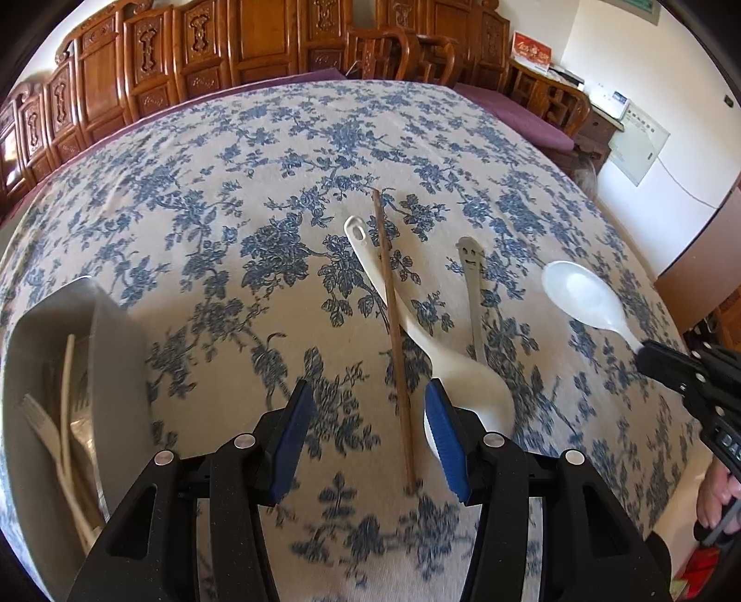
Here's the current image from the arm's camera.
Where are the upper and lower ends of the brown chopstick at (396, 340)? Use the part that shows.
(375, 188) and (412, 492)
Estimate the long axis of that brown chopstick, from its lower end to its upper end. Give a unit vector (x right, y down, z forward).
[-0.07, -0.85, 0.52]
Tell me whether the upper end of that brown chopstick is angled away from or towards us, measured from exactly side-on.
away
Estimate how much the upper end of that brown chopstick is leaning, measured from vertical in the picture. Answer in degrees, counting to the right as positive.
-7
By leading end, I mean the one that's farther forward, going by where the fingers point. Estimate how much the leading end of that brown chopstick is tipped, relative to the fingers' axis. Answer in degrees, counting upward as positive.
46
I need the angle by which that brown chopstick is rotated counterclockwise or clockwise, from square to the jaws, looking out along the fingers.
6 deg CCW
